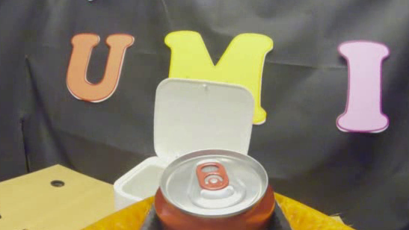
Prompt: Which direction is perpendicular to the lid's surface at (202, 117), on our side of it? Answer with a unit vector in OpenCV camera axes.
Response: x=-0.18, y=0.23, z=-0.96

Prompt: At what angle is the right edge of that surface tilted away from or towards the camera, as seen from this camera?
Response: Towards by 11 degrees

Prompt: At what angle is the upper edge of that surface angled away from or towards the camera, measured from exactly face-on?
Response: Towards by 14 degrees

